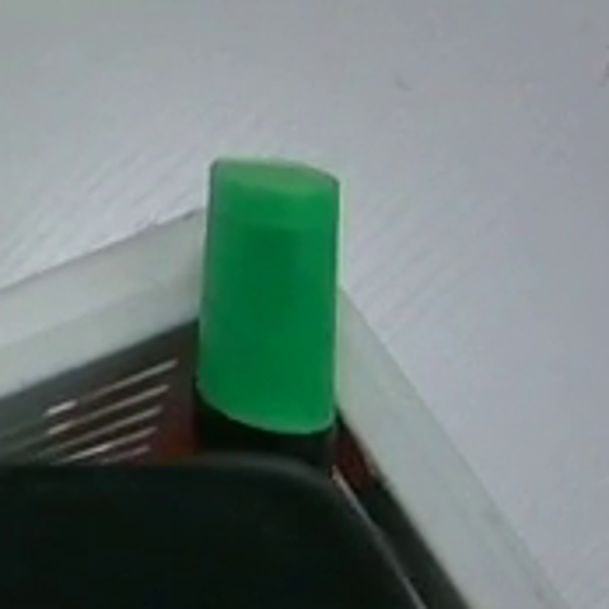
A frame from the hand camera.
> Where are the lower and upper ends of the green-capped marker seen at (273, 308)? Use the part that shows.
(267, 459) and (278, 161)
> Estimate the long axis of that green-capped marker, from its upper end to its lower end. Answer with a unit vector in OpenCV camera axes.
x=-0.07, y=0.99, z=0.15
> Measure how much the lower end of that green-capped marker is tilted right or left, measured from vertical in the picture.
Left by 2 deg.
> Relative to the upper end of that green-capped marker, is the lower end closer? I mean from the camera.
Nope.
